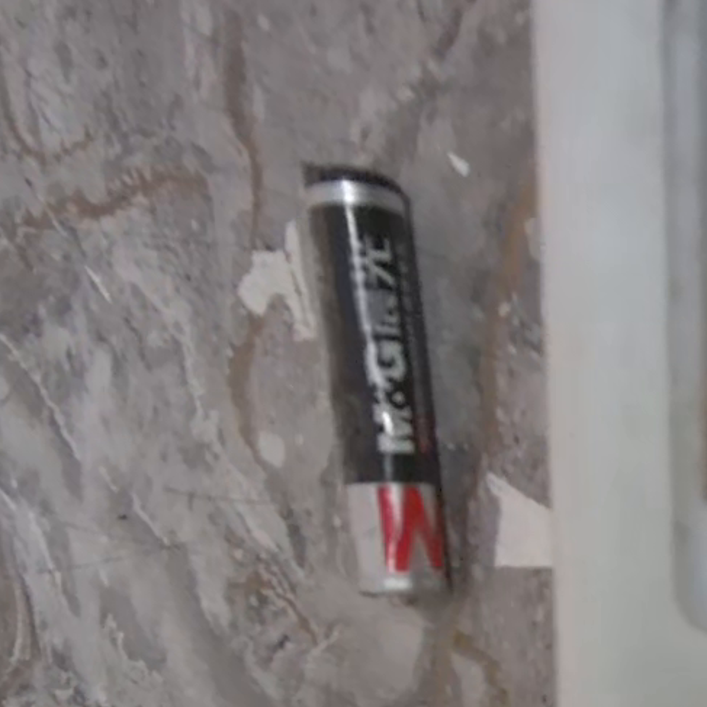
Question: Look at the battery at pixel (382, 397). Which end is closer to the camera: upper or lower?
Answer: lower

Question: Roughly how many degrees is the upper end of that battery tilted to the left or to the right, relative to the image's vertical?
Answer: 6° left

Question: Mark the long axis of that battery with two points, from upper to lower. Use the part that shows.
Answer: (356, 169) and (404, 597)

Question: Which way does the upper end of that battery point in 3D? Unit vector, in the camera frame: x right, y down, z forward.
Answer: [-0.03, -0.98, 0.20]

